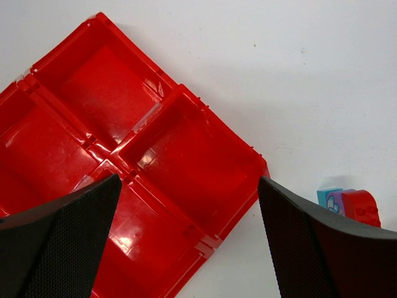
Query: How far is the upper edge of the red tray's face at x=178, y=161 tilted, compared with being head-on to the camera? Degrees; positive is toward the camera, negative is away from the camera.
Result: -4
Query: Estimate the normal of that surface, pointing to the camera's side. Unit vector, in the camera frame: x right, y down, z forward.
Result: (0.09, -0.13, -0.99)
